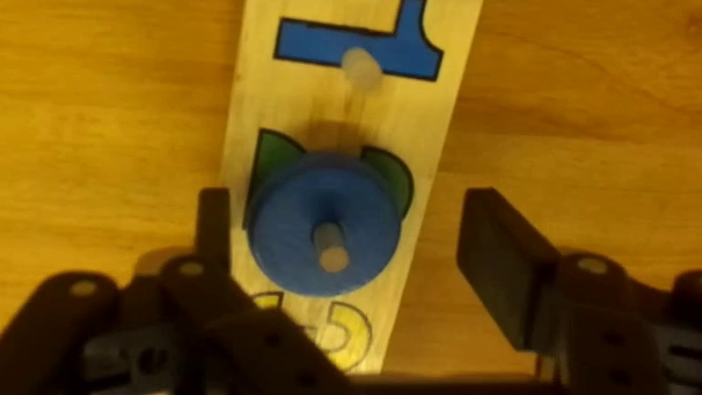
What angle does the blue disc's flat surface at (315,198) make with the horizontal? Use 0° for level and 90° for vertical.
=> 1°.
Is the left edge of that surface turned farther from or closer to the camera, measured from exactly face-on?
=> Closer to the camera.
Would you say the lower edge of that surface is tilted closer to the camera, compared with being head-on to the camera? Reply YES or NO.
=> NO
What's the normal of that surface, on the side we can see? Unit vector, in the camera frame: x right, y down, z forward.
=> x=0.17, y=0.42, z=-0.89
